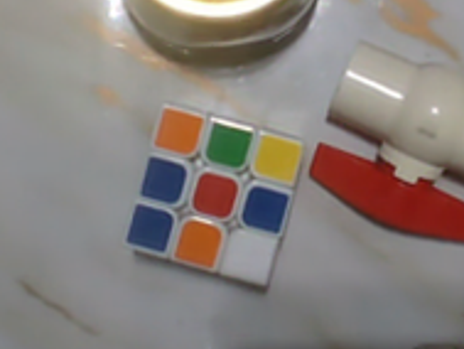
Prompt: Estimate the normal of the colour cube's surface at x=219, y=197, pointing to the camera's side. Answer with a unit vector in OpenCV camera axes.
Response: (-0.03, 0.05, -1.00)

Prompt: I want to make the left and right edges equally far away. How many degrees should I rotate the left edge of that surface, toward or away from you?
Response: Turn it toward me by 2°.

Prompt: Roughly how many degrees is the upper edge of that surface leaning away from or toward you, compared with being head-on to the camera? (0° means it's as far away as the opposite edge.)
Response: Toward by 4°.

